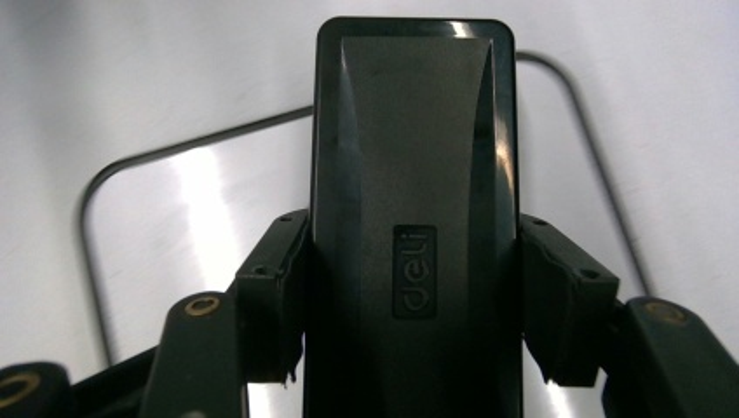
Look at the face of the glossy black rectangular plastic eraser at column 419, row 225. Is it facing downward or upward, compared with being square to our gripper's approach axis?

upward

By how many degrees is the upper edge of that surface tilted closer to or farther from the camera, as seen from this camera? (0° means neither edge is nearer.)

farther from the camera by 3 degrees

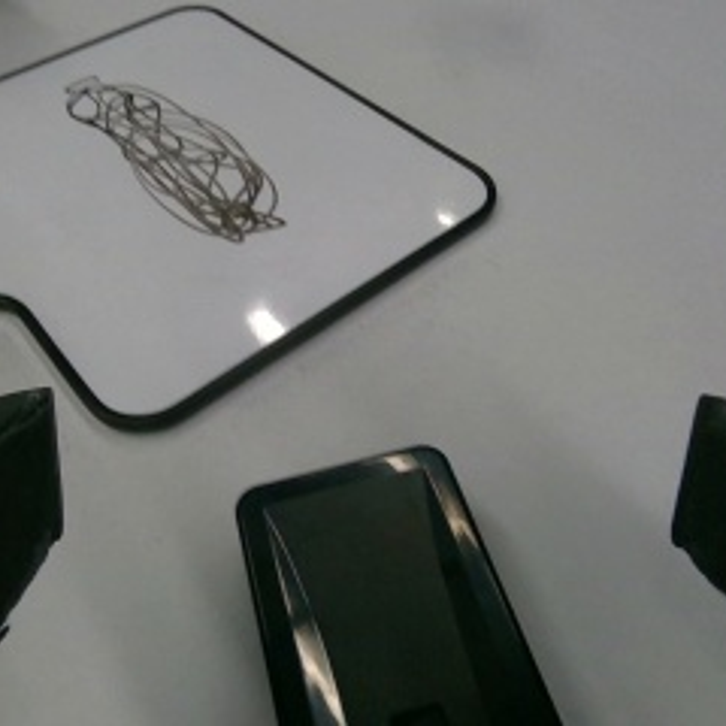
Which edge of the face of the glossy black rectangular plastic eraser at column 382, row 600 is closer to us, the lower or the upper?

the lower edge

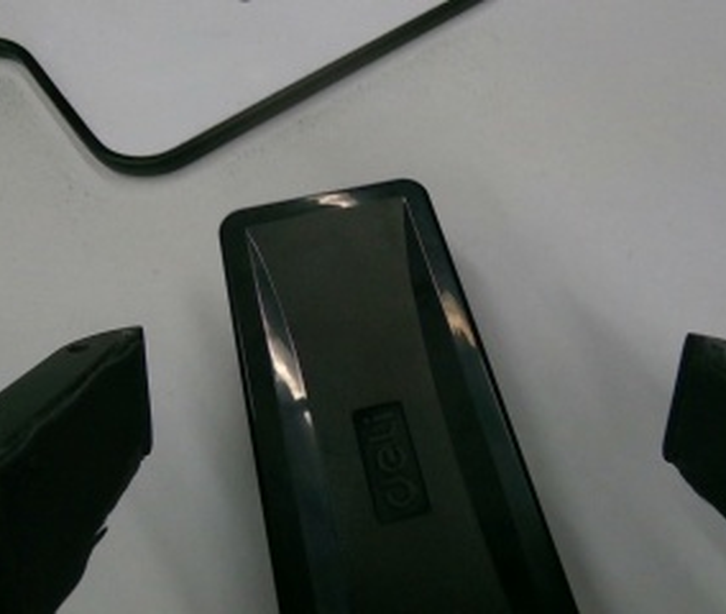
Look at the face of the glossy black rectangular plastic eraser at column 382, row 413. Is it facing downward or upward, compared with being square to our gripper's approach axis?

upward

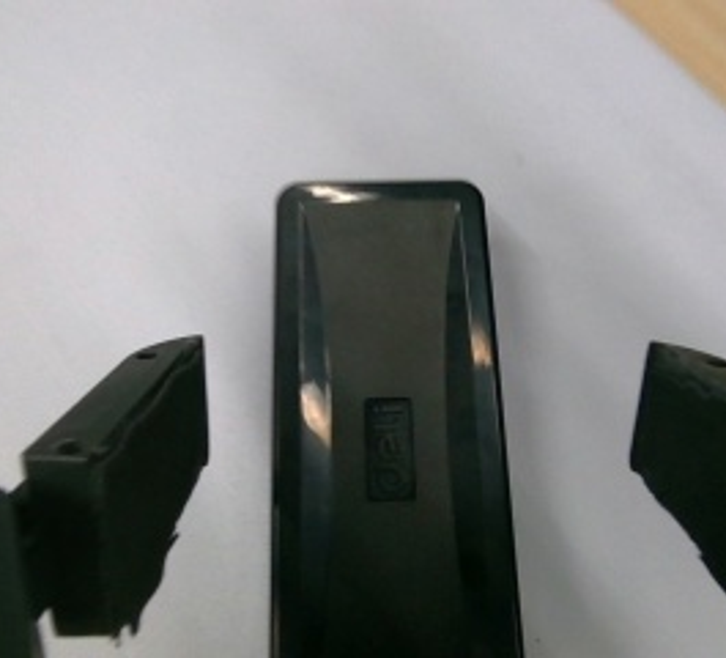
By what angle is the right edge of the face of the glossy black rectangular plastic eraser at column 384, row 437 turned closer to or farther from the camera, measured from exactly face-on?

farther from the camera by 2 degrees

